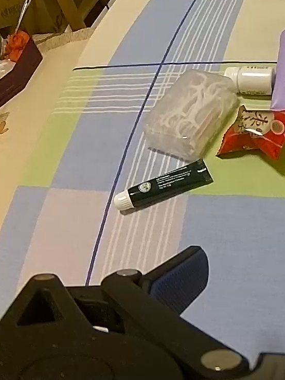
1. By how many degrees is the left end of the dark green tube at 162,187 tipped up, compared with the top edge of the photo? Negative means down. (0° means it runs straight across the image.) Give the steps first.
Ends: left 116,206; right 209,169
Result: -22
